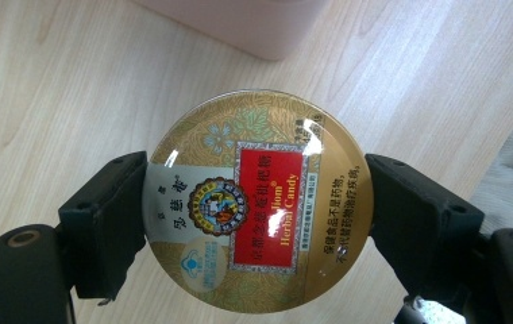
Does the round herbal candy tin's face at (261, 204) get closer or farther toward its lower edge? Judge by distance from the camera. farther
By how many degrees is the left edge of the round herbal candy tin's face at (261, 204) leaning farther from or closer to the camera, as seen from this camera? closer to the camera by 4°
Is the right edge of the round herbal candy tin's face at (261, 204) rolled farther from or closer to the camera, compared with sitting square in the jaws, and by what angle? closer to the camera by 3°
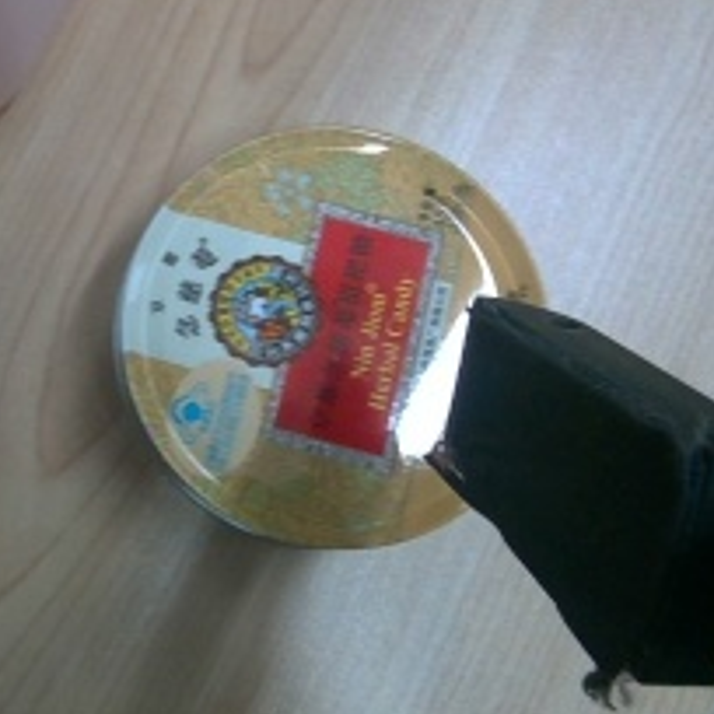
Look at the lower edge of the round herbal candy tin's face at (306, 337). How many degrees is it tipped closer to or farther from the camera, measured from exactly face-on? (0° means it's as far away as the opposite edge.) closer to the camera by 7°
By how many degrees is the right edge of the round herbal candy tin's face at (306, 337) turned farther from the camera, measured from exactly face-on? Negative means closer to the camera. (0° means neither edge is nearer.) 13
